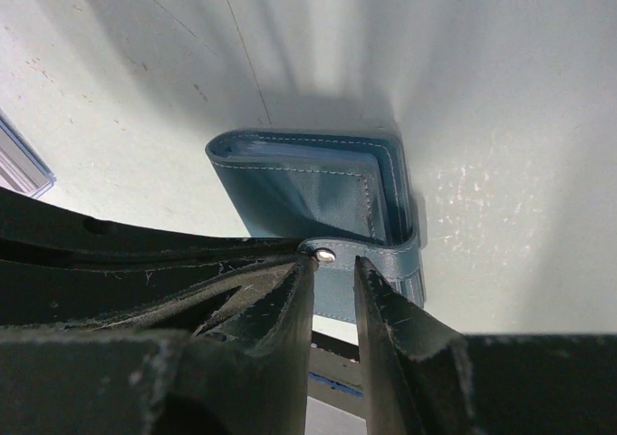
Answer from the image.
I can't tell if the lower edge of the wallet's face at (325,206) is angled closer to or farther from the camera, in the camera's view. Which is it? Farther
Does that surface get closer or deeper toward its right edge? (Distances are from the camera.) Closer
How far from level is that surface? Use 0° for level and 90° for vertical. 5°
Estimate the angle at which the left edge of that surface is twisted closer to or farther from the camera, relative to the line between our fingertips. 21° farther
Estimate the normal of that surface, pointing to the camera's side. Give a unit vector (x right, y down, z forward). [-0.40, 0.64, -0.66]
